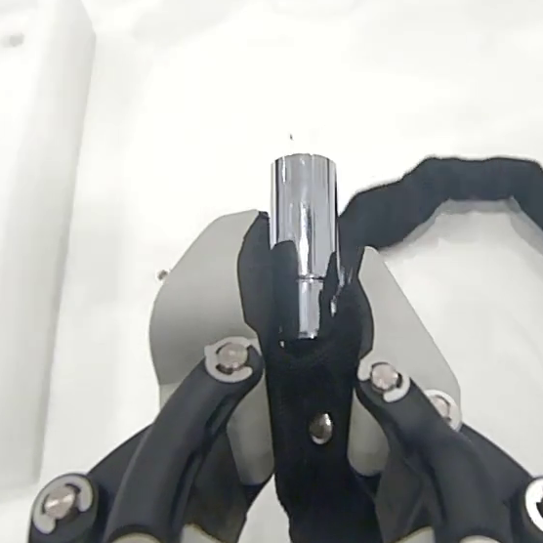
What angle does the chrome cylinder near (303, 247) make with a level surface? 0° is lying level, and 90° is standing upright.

5 degrees.

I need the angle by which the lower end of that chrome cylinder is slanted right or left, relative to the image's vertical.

1 degree right.

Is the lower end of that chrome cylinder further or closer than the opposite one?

Closer.

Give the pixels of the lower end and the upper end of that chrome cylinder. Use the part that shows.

(305, 339) and (301, 154)

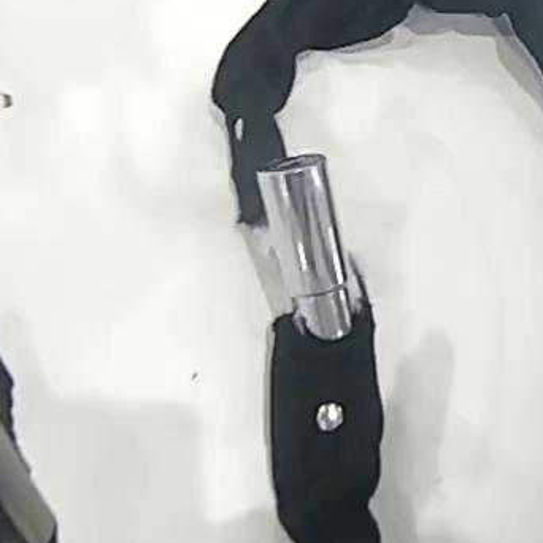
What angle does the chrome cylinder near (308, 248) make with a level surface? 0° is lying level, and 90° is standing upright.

28 degrees.

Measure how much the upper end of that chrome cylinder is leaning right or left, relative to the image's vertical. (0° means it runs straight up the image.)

15 degrees left.

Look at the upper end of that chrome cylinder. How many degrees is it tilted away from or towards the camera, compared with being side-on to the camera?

16 degrees towards.

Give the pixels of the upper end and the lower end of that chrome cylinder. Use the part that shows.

(285, 158) and (332, 340)

